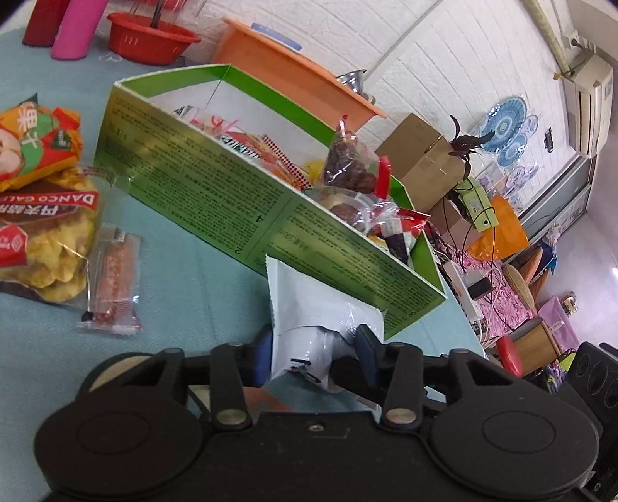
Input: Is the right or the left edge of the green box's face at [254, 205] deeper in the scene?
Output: The left edge.
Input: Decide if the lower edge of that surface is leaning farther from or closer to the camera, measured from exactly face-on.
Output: Farther from the camera.
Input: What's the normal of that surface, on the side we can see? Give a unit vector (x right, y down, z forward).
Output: [-0.12, 0.62, -0.78]
